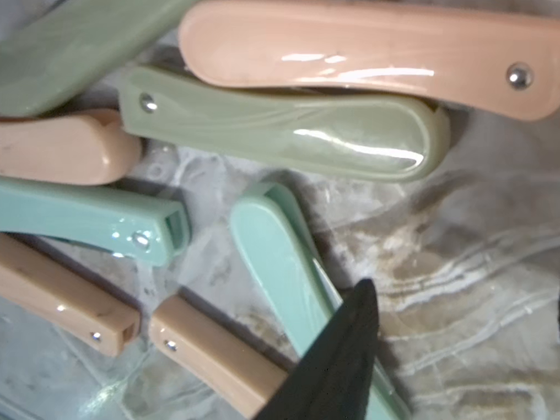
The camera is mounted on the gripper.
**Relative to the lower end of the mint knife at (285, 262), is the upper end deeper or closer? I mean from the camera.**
Closer.

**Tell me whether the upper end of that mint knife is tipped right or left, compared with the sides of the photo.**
Left.

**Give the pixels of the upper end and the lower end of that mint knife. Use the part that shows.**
(248, 187) and (324, 340)

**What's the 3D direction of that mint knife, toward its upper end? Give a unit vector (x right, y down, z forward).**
[-0.45, -0.86, -0.25]

